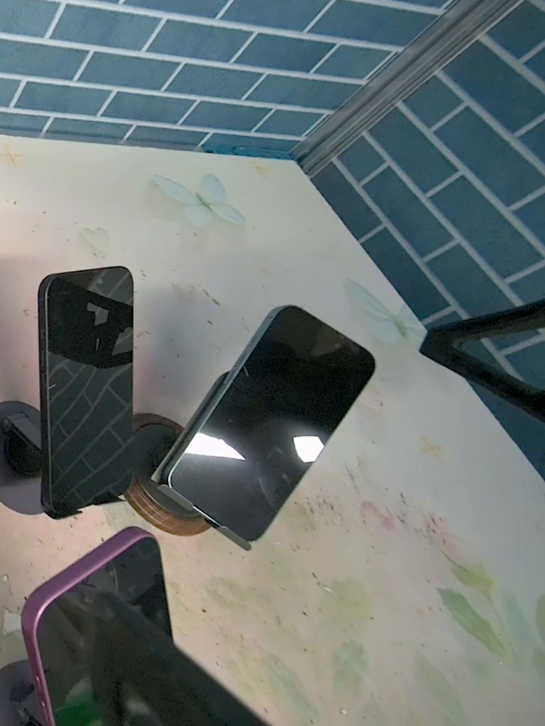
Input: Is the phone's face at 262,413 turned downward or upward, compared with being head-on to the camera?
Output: down
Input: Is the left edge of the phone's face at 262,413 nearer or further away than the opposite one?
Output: nearer
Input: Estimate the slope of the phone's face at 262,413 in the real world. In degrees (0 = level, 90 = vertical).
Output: 40 degrees
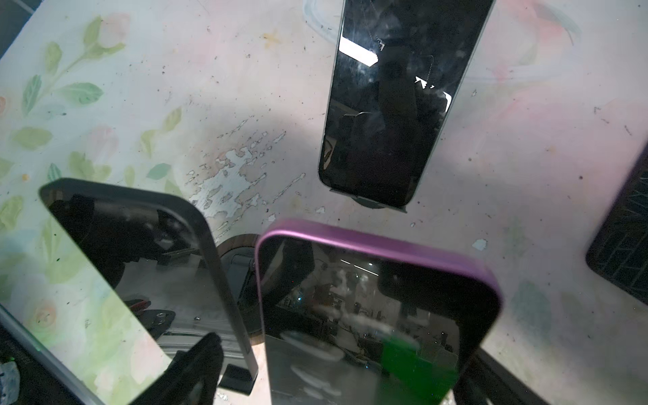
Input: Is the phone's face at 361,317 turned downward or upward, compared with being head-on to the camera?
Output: down
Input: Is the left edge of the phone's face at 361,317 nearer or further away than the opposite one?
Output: further away
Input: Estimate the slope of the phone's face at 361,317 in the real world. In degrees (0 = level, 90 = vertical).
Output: 36 degrees
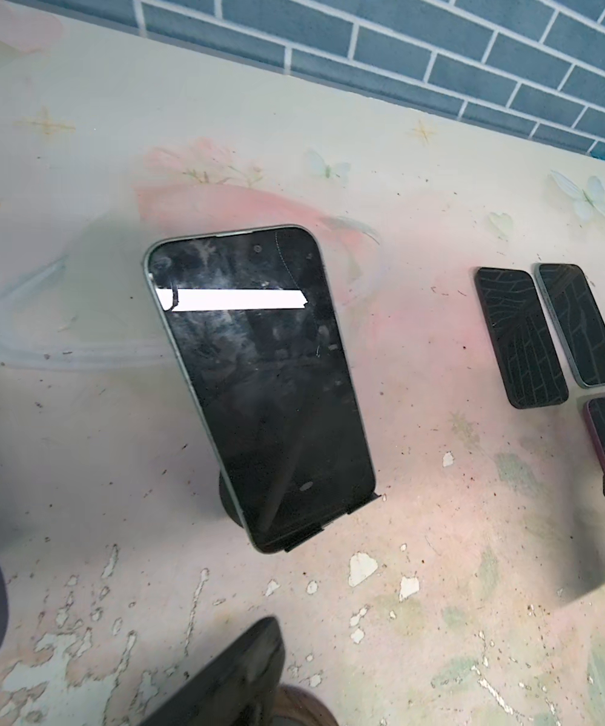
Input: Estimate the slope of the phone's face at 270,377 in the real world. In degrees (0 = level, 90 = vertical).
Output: 38 degrees
